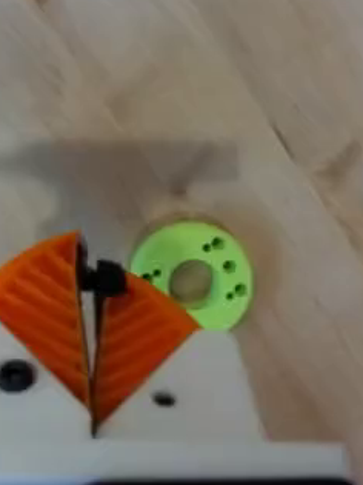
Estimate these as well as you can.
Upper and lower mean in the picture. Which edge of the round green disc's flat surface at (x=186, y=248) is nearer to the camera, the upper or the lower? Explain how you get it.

Normal (right, down, forward): [0.23, 0.15, -0.96]
Result: Upper.

